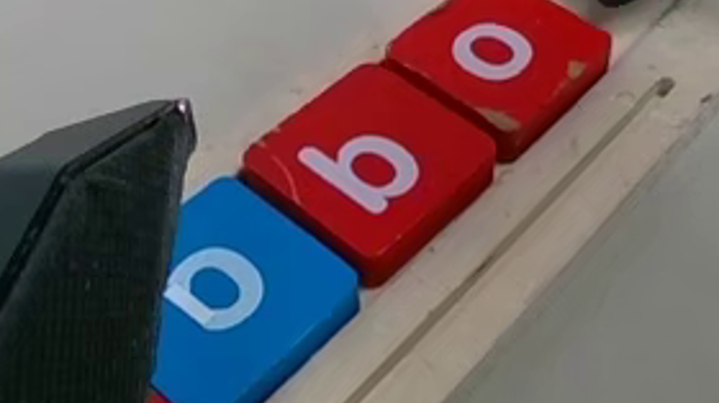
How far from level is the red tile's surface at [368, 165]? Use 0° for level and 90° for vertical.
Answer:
2 deg
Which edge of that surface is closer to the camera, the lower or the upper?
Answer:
The lower edge
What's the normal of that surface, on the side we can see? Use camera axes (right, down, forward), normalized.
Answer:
x=0.00, y=-0.61, z=-0.79
